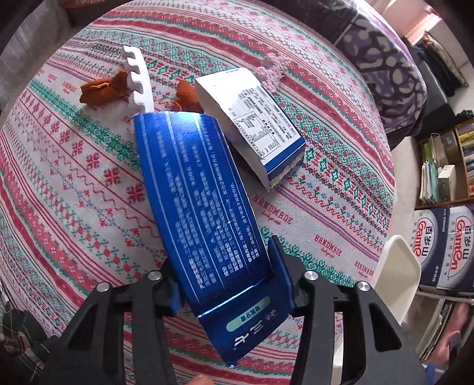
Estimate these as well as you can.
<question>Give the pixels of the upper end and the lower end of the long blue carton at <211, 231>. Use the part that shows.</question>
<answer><168, 103> and <266, 352></answer>
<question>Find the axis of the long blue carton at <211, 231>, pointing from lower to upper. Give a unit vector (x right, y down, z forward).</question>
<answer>[-0.34, -0.94, -0.01]</answer>
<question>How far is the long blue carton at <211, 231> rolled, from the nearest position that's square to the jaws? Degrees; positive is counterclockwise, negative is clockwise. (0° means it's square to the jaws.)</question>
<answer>21</answer>
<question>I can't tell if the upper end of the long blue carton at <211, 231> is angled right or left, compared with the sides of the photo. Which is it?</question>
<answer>Left</answer>
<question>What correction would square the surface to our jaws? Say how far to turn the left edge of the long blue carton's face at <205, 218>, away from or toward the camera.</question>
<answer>Turn it 31 deg away from the camera</answer>
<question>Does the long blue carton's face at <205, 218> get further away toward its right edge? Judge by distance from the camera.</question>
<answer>Yes</answer>
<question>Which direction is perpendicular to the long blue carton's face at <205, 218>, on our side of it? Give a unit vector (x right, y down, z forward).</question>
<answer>[0.54, -0.18, -0.82]</answer>
